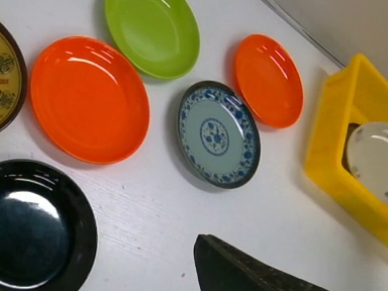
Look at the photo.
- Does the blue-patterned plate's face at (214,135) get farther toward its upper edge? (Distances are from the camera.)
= yes
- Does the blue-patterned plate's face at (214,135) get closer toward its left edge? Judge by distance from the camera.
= yes
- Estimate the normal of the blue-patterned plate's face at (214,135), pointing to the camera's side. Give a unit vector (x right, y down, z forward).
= [0.66, -0.26, -0.71]
